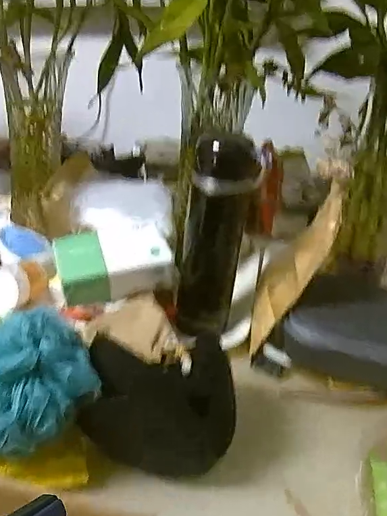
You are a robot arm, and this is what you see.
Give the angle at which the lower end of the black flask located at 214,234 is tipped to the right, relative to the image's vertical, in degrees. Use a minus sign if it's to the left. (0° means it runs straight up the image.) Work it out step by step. Ends: lower 194,335; upper 235,134
Result: -12
